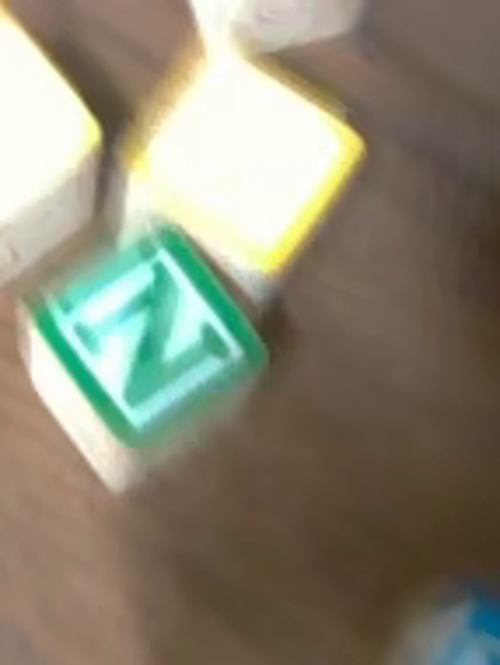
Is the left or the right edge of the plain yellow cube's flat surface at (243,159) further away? Right.
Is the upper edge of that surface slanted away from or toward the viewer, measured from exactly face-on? Away.
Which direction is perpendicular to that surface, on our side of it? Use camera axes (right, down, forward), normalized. (0.14, -0.35, -0.93)
